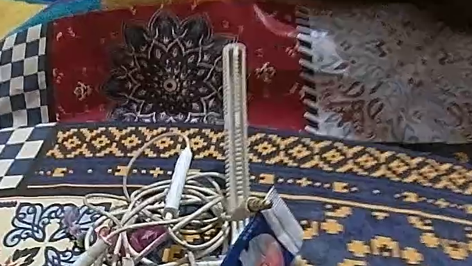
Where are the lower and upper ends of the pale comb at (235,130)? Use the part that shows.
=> (239,219) and (233,42)
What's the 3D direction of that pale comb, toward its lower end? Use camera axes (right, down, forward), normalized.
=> (0.05, 0.96, -0.27)
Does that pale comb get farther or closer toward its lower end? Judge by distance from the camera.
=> closer
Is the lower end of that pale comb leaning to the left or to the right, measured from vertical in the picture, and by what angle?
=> 2 degrees right
